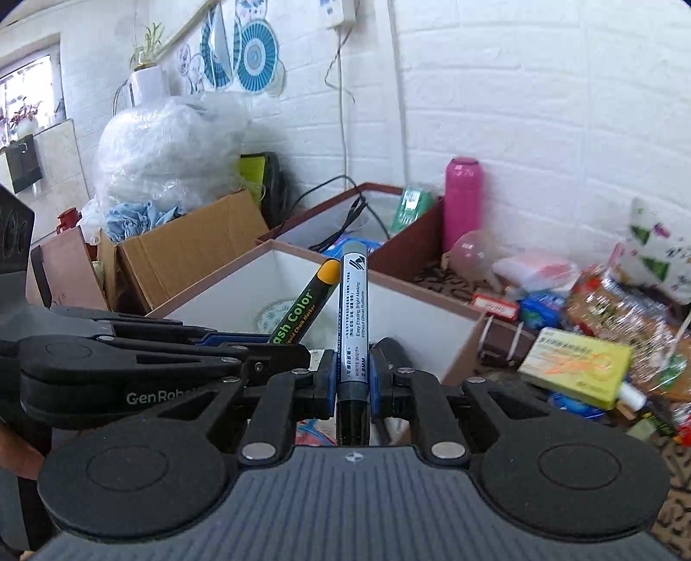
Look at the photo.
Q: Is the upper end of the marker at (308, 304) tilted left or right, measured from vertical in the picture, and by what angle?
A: Right by 35 deg.
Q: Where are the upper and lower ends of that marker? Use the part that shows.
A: (339, 261) and (278, 348)
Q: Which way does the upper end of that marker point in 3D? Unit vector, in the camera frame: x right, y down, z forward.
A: [0.57, -0.82, 0.10]
